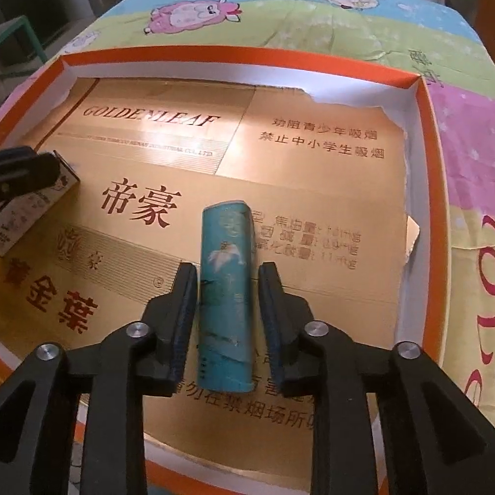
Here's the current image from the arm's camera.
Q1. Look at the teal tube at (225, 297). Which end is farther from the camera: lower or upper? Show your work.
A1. Ends: upper (226, 201); lower (223, 392)
Axis, lower to upper (right, down, forward): [-0.01, -0.94, 0.34]
Result: upper

